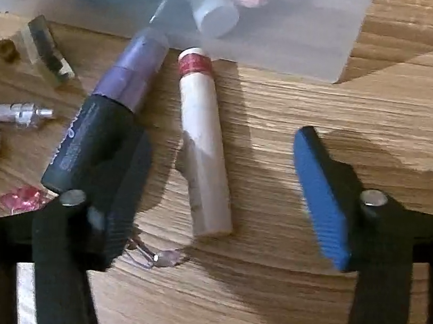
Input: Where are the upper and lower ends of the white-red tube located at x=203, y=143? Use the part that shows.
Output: x=193, y=48 and x=214, y=236
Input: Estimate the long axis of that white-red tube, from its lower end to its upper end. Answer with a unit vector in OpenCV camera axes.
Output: x=-0.12, y=-0.95, z=0.29
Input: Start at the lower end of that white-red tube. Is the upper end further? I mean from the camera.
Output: Yes
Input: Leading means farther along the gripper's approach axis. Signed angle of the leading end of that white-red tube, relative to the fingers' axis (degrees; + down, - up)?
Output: -39
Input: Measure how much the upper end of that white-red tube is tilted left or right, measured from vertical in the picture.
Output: 7 degrees left
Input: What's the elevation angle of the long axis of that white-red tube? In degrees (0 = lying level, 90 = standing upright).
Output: 3 degrees
